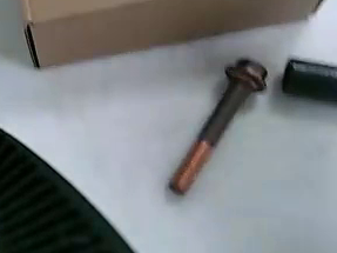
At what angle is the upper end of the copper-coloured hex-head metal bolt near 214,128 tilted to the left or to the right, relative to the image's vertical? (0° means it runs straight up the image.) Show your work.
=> Ends: upper 254,61; lower 175,192
Result: 31° to the right
